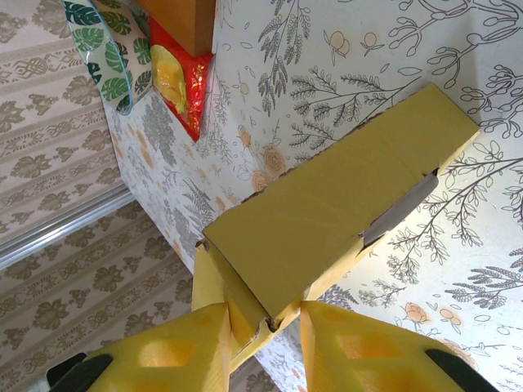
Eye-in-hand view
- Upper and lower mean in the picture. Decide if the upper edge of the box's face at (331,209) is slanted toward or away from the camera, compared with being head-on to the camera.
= away
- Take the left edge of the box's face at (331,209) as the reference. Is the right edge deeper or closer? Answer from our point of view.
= deeper
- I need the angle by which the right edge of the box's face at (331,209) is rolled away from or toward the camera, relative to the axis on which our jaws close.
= 12 degrees away
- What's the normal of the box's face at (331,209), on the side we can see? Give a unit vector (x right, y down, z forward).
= (0.19, -0.53, -0.83)
